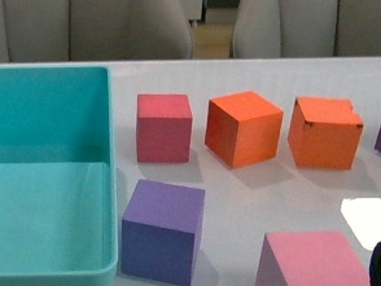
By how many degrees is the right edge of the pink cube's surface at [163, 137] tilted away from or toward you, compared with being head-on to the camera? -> 2° away
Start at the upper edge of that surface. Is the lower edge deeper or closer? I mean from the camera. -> deeper
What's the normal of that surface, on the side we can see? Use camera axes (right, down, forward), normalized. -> x=0.07, y=0.52, z=-0.85
